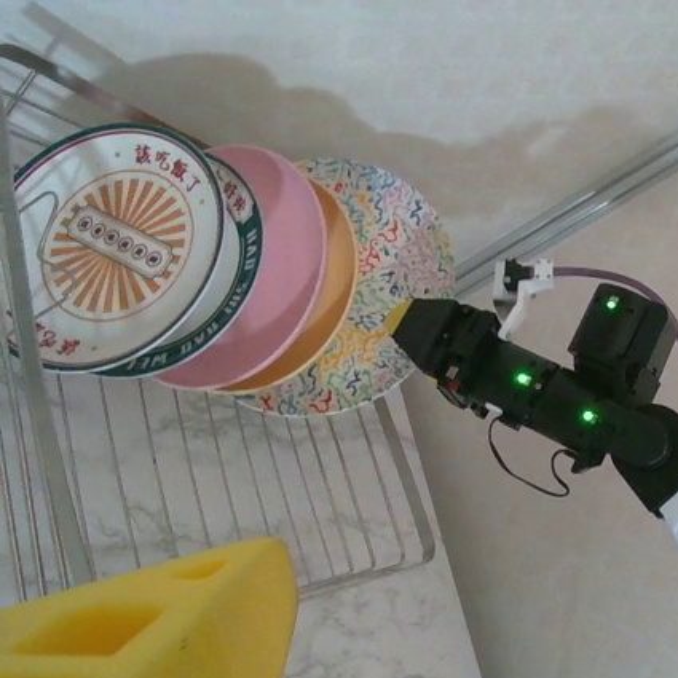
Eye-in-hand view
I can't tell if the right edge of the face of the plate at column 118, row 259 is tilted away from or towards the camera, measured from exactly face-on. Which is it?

towards

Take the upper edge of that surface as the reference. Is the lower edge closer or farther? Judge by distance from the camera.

closer

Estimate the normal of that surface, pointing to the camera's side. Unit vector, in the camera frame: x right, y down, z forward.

(-0.36, -0.32, -0.87)

